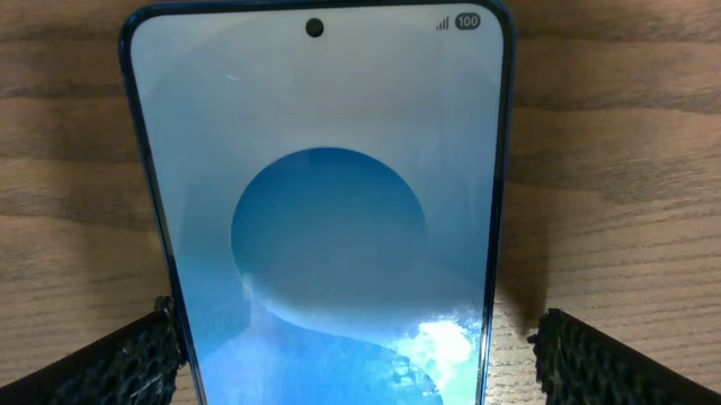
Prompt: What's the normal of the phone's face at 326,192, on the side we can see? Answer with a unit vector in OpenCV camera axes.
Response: (0.02, 0.32, -0.95)

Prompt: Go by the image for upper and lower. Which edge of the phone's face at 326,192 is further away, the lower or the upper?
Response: The lower edge

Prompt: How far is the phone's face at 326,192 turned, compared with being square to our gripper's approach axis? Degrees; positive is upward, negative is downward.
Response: 8

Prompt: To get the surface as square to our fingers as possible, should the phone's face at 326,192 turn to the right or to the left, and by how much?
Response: Turn it to the left by 2°

